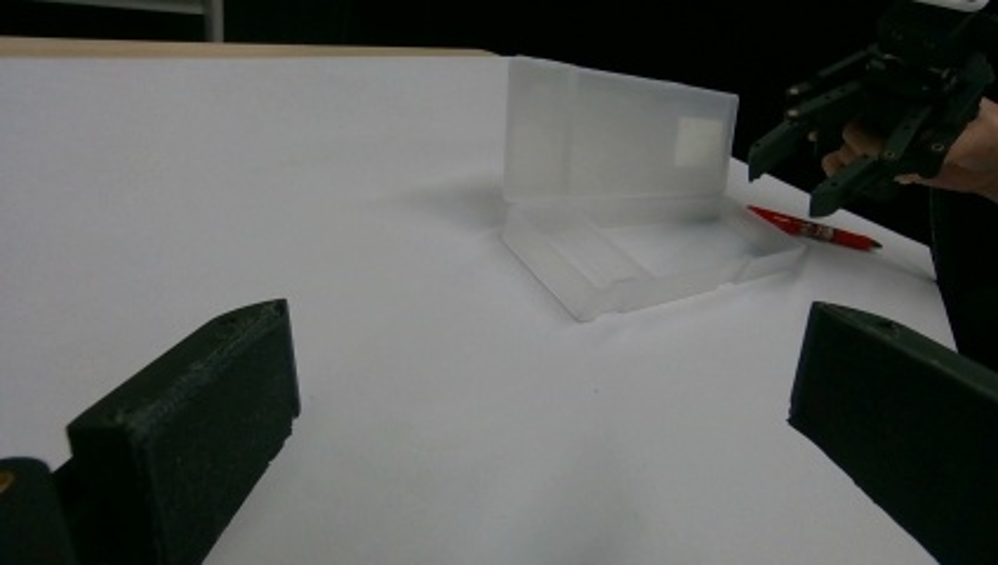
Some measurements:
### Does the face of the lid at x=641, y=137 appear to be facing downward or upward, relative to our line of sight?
Down.

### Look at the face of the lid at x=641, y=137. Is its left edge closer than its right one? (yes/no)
Yes.

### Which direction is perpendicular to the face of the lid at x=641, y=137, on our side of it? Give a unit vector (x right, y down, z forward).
x=0.56, y=0.29, z=-0.77

